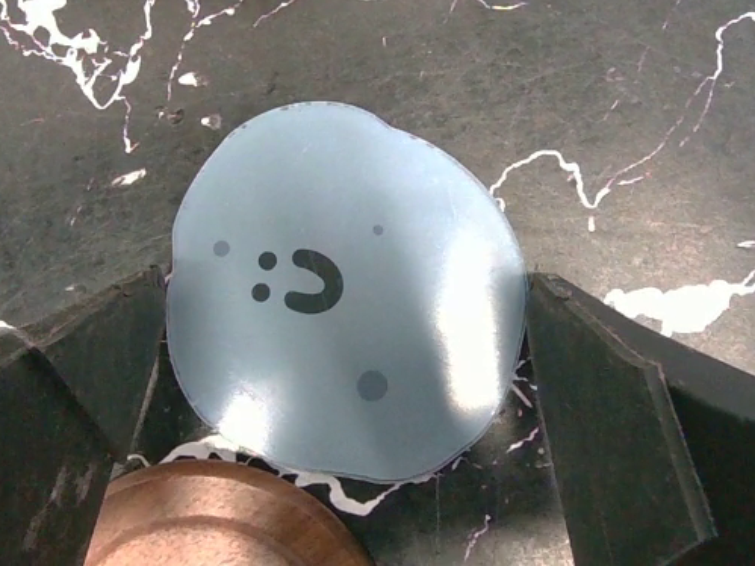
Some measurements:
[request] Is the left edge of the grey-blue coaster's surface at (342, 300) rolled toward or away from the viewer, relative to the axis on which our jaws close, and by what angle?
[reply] away by 3 deg
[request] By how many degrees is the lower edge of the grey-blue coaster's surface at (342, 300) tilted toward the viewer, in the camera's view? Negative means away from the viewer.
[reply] 0
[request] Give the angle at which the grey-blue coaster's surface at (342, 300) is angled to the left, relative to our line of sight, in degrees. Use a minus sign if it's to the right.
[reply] 5
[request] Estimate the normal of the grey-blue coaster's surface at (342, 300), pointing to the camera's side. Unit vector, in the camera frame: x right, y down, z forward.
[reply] [-0.03, -0.03, -1.00]
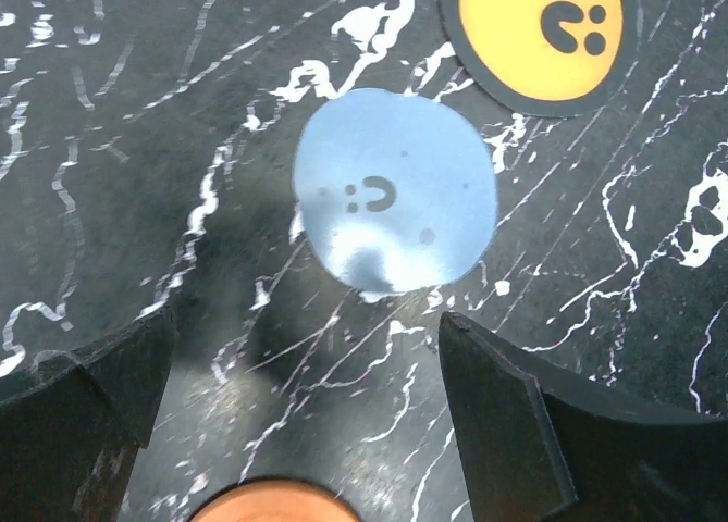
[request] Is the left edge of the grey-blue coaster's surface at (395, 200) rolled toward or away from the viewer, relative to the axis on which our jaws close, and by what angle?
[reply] toward by 3 deg
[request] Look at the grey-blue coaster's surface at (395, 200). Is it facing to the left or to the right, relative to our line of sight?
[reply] right
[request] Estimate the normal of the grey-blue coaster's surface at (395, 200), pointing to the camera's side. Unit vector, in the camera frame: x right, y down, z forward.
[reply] [0.14, 0.06, -0.99]
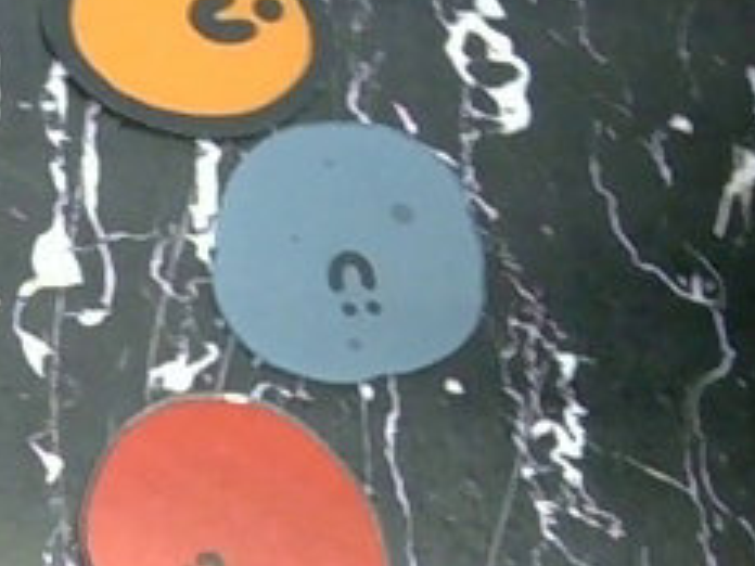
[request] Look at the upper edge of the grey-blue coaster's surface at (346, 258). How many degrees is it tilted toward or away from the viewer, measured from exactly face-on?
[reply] away by 28 deg
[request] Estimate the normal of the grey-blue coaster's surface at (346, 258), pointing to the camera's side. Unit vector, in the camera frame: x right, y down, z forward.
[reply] [0.38, -0.43, -0.82]
